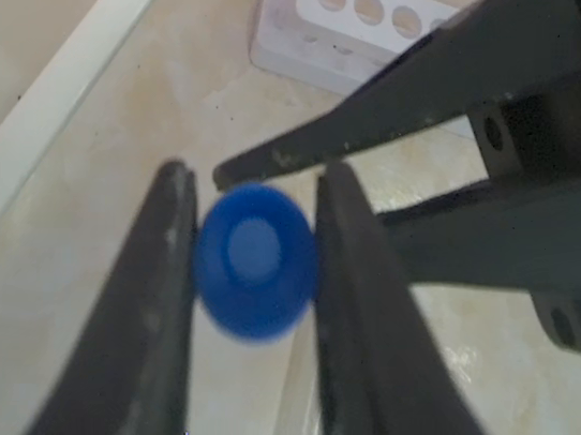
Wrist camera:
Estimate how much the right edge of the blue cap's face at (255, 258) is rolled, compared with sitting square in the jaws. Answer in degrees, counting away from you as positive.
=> 7
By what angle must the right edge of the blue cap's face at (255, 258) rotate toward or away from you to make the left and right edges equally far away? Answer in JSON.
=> {"turn": "toward", "degrees": 8}
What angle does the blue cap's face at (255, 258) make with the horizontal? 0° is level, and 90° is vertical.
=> 15 deg
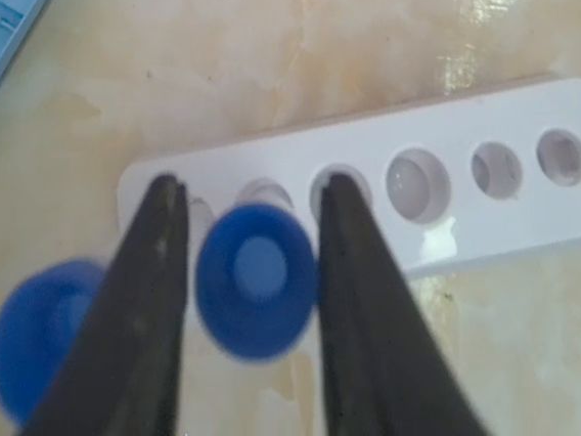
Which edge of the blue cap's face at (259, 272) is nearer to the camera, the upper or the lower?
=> The upper edge
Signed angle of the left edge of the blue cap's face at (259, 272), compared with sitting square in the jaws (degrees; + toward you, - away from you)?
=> -2
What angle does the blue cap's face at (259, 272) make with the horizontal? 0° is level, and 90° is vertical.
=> 6 deg
